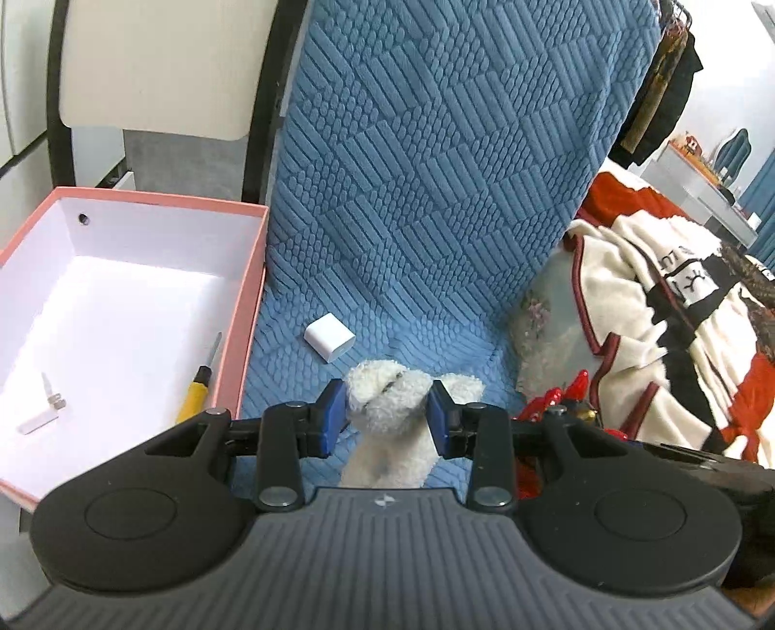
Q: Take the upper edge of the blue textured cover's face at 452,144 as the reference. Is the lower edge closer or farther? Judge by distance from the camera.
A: farther
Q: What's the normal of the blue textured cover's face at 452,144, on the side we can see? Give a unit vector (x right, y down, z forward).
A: x=0.07, y=0.69, z=-0.72
